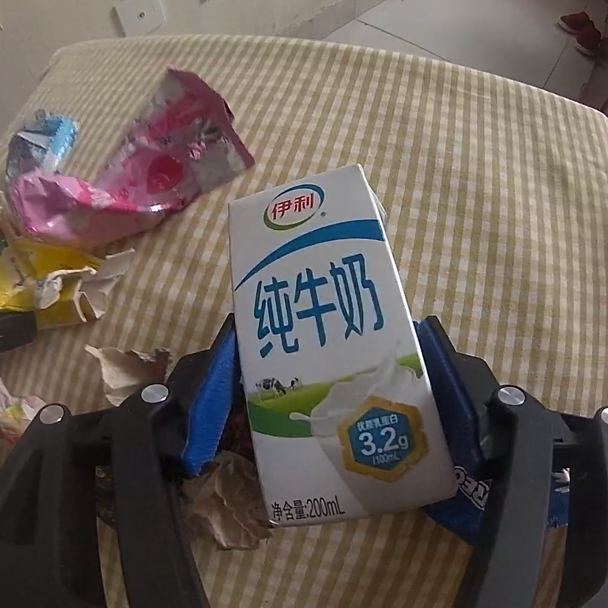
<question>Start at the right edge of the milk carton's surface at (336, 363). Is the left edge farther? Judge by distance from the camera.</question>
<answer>yes</answer>
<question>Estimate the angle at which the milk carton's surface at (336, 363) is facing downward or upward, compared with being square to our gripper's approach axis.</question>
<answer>up by 44°</answer>
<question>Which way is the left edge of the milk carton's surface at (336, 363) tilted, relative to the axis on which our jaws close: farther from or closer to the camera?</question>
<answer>farther</answer>
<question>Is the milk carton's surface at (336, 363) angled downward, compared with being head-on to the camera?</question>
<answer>no</answer>
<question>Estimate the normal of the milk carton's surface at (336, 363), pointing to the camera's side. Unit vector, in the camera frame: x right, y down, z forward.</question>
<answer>(-0.24, -0.31, -0.92)</answer>
